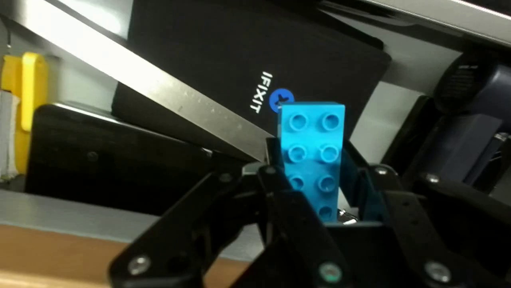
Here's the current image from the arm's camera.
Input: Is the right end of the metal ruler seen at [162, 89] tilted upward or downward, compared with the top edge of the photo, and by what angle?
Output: downward by 30°
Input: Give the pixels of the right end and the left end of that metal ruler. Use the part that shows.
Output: [268, 150] and [18, 5]
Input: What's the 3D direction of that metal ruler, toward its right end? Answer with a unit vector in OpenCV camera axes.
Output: (0.85, 0.49, 0.17)
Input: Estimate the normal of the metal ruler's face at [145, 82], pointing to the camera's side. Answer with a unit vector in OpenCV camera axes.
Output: (0.03, 0.28, -0.96)
